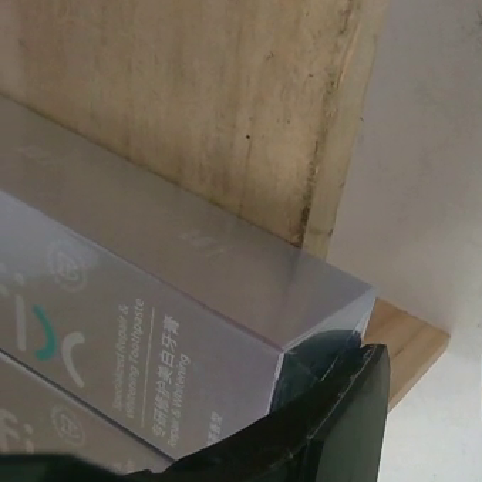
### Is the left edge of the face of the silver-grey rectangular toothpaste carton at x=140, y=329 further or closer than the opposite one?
further

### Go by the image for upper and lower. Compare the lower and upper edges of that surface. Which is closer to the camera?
upper

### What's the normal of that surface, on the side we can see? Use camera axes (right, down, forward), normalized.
(-0.64, 0.24, -0.73)

